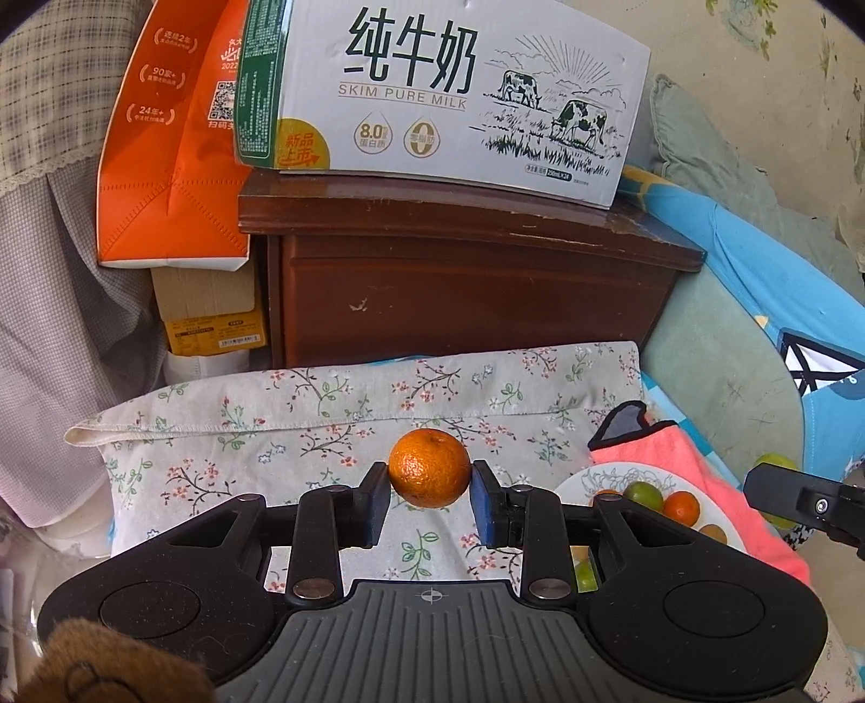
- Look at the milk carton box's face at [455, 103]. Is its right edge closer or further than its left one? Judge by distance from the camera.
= Further.
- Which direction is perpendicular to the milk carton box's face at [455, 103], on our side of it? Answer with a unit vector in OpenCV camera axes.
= x=0.30, y=0.55, z=-0.78
